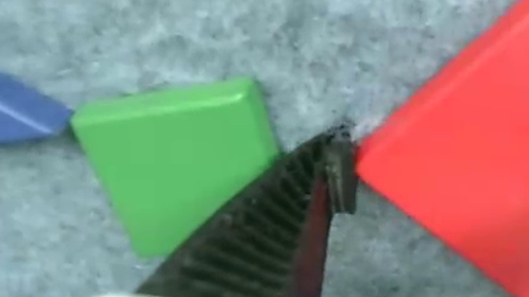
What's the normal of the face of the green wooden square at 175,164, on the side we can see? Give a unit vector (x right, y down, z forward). (-0.23, 0.54, -0.81)
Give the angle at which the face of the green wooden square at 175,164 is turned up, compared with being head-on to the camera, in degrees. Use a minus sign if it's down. -36
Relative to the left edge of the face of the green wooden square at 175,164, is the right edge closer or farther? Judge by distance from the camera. closer
